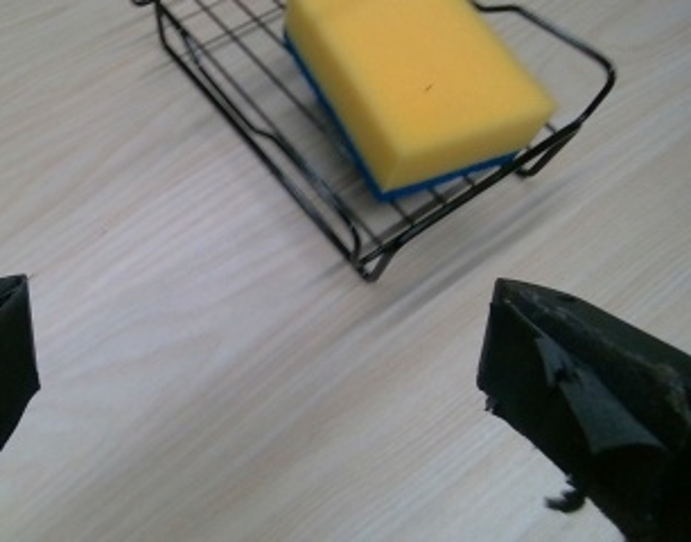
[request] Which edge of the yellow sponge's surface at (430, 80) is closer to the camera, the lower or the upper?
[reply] Lower
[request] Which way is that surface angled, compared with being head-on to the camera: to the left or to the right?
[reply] Right
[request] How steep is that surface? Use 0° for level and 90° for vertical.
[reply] 2°
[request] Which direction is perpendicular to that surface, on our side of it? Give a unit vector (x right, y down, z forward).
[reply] (0.22, -0.38, -0.90)
